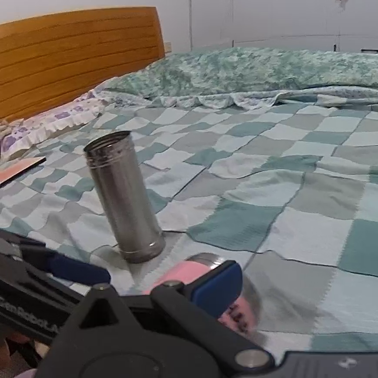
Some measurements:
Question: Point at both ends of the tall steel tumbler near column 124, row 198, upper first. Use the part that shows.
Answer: column 103, row 135 and column 151, row 258

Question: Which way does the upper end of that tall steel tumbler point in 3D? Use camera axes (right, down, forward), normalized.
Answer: (-0.29, -0.87, -0.40)

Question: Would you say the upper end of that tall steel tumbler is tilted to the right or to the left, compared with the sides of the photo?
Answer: To the left

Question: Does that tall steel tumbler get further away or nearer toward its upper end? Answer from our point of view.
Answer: Nearer

